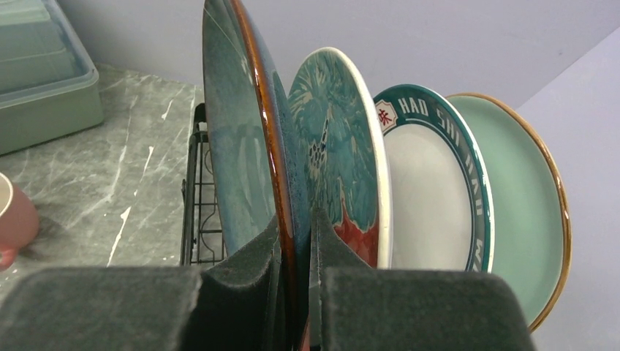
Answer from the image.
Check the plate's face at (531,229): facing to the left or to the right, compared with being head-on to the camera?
Left
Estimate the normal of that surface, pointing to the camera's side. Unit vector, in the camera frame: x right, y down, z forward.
x=-0.94, y=0.00, z=-0.34
